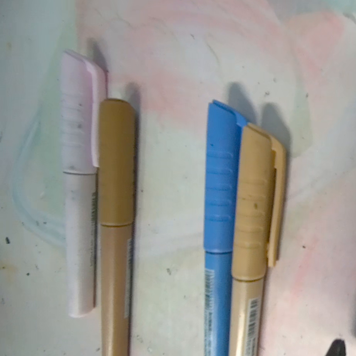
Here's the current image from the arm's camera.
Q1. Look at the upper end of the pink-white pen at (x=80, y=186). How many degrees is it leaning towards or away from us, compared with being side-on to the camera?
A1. towards by 15°

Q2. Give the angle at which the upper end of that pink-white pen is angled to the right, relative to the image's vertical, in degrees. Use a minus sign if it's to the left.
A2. 0

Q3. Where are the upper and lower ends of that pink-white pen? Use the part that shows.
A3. (x=80, y=53) and (x=80, y=316)

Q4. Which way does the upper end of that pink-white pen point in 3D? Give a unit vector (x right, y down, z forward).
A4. (0.08, -0.98, -0.20)

